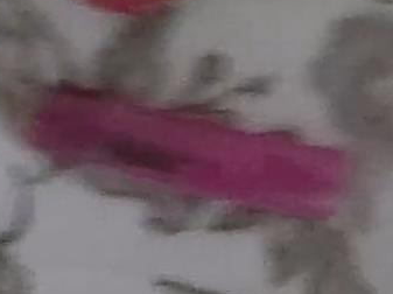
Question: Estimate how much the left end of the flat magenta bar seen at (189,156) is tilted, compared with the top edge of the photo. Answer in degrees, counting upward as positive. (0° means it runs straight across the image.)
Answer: 14

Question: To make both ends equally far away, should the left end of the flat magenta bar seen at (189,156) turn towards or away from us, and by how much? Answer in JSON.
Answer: {"turn": "away", "degrees": 4}

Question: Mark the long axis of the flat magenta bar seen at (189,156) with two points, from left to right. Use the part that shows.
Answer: (35,110) and (345,189)

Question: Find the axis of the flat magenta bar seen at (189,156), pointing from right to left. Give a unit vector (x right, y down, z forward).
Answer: x=-0.96, y=-0.26, z=-0.06

